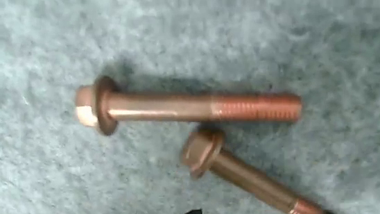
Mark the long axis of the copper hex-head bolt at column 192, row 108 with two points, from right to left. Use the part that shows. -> column 301, row 110 and column 75, row 105
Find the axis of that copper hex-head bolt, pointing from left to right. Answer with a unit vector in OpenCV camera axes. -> x=0.98, y=0.01, z=-0.18
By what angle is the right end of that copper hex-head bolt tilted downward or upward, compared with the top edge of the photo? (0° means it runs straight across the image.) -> 1 degree down
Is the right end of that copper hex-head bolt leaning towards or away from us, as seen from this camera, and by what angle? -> 11 degrees towards
